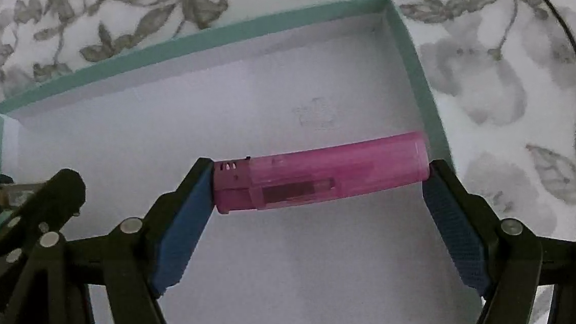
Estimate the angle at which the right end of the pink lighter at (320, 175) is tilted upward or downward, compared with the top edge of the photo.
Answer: 11 deg up
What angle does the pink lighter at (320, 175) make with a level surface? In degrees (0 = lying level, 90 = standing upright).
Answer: 6 deg
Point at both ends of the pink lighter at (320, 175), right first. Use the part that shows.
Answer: (428, 151) and (212, 191)
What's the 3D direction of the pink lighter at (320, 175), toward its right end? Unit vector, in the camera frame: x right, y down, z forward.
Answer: (0.99, -0.17, -0.02)
